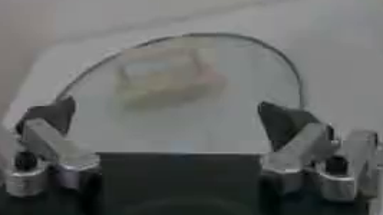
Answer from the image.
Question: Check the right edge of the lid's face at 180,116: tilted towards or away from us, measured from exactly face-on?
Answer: Towards.

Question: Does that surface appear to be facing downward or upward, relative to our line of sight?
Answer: Up.

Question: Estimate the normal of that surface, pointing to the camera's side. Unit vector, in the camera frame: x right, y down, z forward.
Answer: x=-0.21, y=-0.77, z=-0.60

